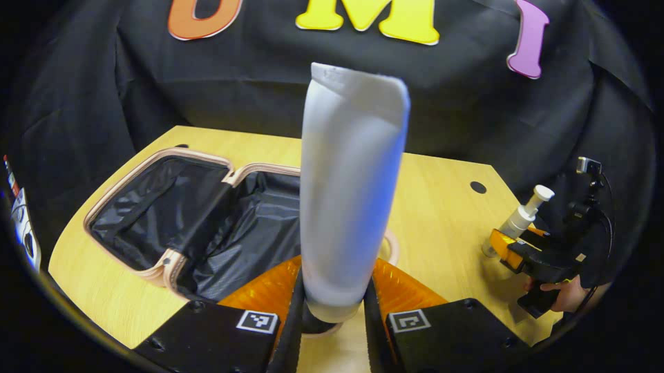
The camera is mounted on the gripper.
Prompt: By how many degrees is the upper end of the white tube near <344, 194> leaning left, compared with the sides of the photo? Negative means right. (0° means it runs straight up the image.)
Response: -6

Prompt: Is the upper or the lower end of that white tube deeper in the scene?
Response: lower

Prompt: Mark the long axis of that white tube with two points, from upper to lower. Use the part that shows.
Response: <357, 65> and <329, 322>

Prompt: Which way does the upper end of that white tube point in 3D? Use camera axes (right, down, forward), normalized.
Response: [0.06, -0.89, -0.44]

